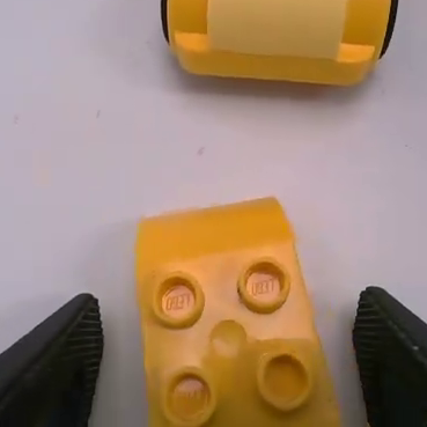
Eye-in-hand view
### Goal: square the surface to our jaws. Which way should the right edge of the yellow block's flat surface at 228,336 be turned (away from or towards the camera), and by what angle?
0 deg

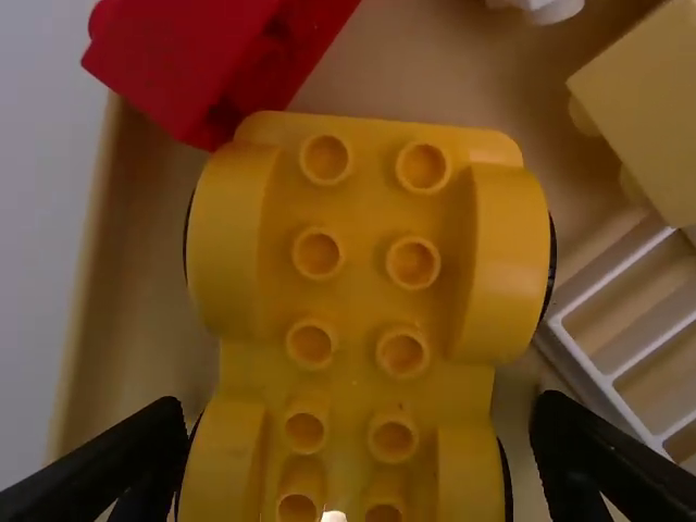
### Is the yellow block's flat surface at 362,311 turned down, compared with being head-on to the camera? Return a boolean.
true

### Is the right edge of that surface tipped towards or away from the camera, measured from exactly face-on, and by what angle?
towards the camera by 5 deg

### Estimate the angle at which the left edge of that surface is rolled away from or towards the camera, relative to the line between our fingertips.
away from the camera by 5 deg

